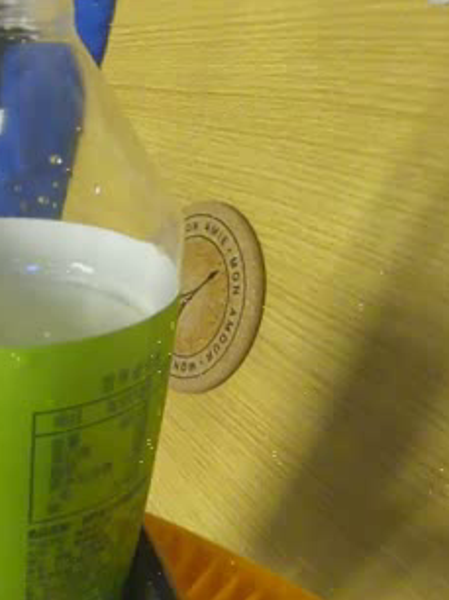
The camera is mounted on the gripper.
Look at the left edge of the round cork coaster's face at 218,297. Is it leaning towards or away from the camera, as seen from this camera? Away from the camera
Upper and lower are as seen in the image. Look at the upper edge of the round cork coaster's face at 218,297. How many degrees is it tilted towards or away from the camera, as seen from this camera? 7 degrees away from the camera
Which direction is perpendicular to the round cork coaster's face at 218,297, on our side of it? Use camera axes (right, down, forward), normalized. (-0.78, -0.07, -0.62)
